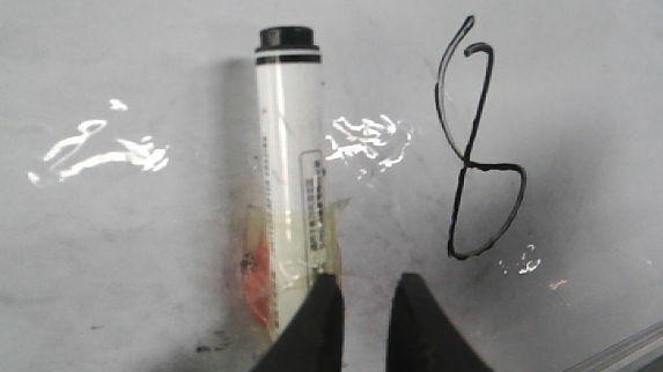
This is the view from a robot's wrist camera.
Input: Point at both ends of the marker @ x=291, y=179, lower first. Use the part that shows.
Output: x=295, y=335 and x=287, y=26
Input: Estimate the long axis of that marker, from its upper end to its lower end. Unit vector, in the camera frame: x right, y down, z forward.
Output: x=0.02, y=0.99, z=0.16
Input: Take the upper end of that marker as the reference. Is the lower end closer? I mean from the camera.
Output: nope
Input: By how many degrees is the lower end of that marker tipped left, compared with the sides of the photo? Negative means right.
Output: -1
